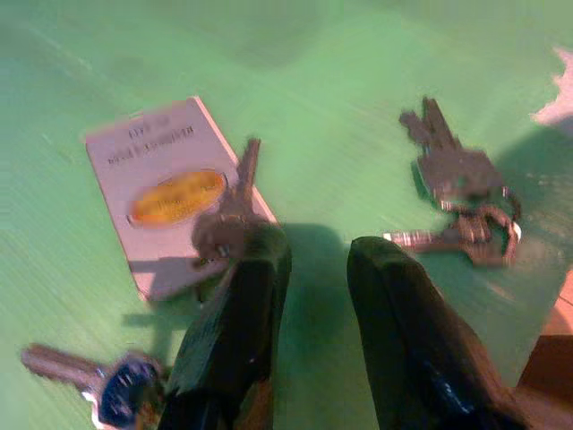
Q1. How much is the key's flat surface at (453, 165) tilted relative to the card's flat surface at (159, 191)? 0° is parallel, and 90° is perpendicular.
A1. 5°.

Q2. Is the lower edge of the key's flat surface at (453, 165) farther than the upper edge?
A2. No.

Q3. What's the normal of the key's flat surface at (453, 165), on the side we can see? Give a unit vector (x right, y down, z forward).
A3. [0.01, -0.56, -0.83]

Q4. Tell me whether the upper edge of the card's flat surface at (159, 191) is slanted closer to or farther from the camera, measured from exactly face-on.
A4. Farther.

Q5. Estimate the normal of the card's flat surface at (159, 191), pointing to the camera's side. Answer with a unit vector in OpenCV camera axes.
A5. [-0.06, -0.50, -0.86]

